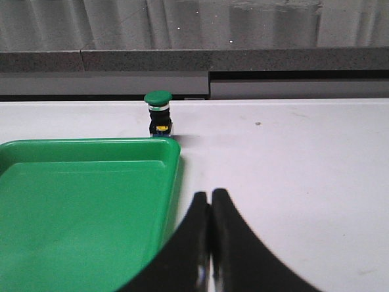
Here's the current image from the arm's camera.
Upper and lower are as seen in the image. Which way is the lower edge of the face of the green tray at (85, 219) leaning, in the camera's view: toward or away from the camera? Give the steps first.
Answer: Normal (right, down, forward): x=-0.05, y=-0.84, z=-0.54
Result: Toward the camera
